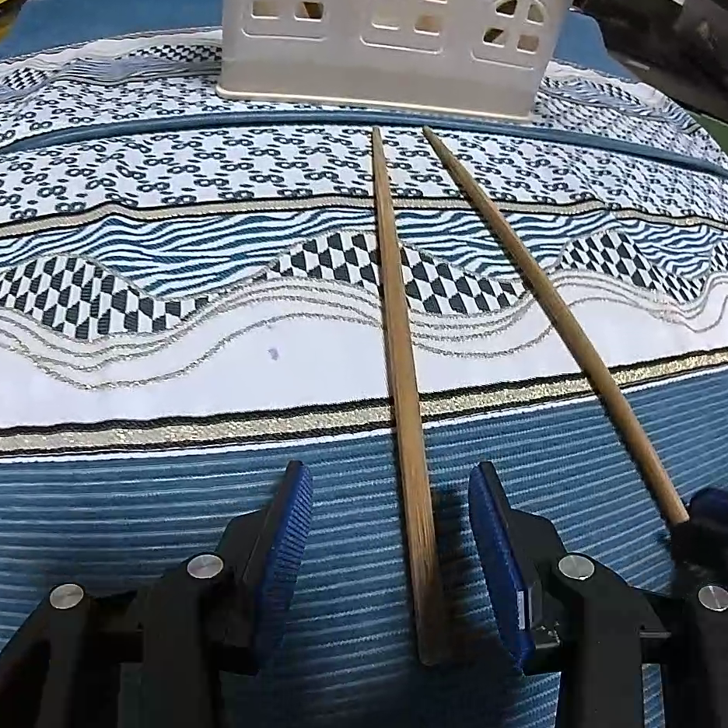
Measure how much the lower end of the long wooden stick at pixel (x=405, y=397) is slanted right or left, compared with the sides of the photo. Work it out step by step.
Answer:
Ends: lower (x=435, y=664); upper (x=373, y=128)
Result: 7° right
